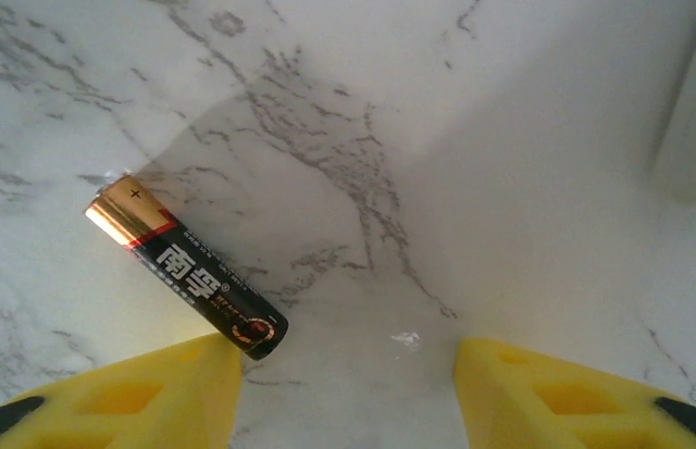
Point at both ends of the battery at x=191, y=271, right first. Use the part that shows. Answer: x=275, y=347 and x=101, y=189
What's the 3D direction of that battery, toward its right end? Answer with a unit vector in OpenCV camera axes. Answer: (0.68, 0.69, 0.24)
